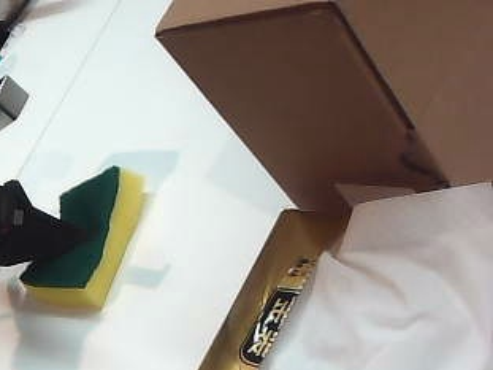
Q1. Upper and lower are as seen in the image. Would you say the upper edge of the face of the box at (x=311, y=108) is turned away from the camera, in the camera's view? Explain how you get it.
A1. Normal (right, down, forward): (-0.45, 0.80, -0.39)
Result: no

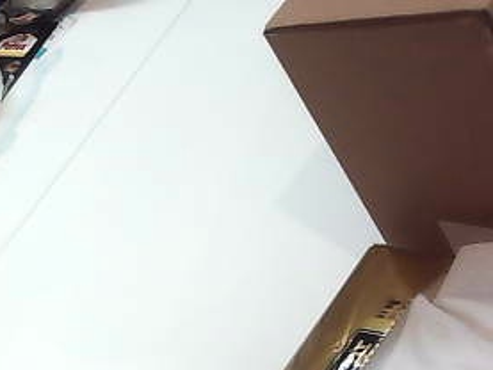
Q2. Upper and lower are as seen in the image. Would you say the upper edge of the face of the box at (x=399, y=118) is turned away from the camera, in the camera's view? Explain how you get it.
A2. Normal (right, down, forward): (-0.57, 0.72, -0.40)
Result: no

